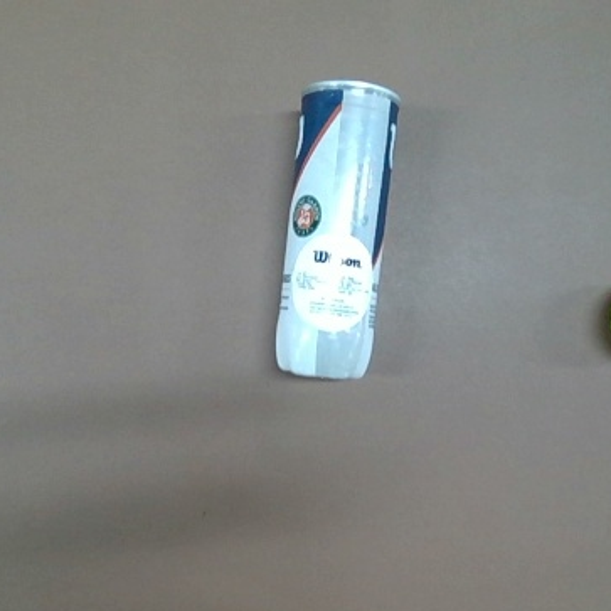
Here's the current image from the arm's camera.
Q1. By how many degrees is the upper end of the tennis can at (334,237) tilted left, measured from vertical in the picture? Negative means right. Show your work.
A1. Ends: upper (353,81); lower (317,378)
Result: -7

